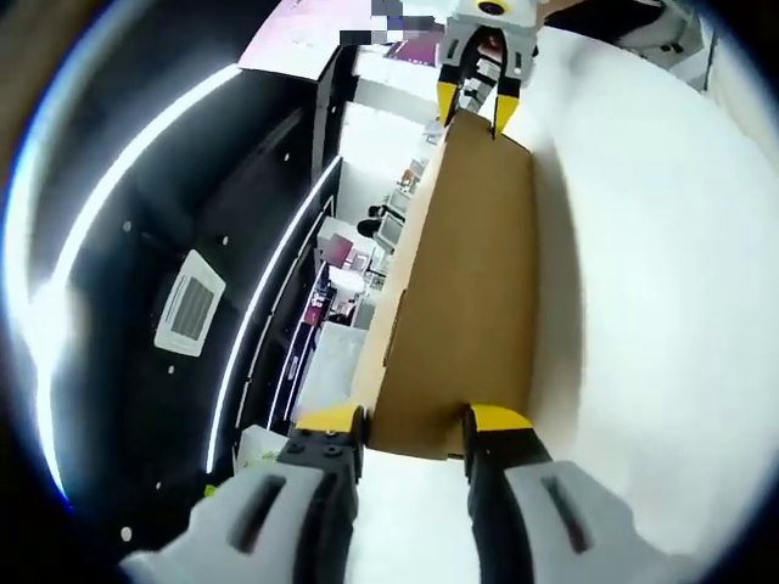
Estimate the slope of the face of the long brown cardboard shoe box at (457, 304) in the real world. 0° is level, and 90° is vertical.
85°
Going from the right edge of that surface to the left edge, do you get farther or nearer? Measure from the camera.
nearer
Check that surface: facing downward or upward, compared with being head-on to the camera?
up
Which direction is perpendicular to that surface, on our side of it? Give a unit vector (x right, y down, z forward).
[0.30, -0.29, -0.91]
